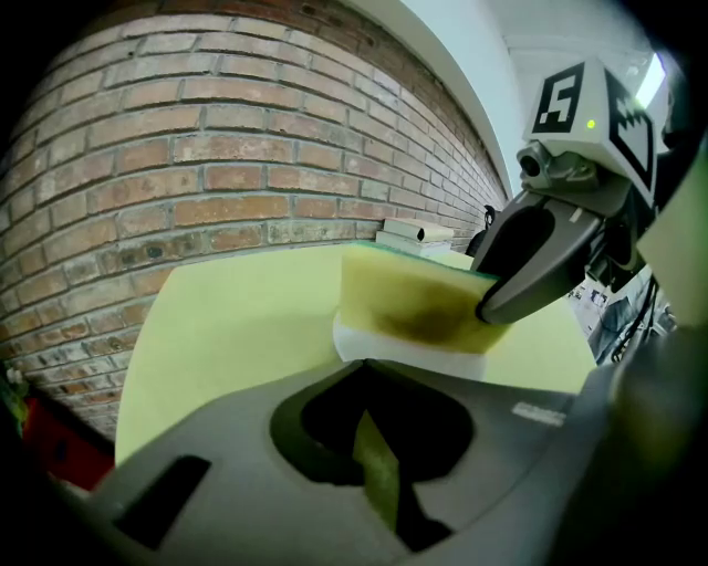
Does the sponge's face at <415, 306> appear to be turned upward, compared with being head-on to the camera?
No
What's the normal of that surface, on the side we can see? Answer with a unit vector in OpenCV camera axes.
(-0.24, 0.53, -0.81)
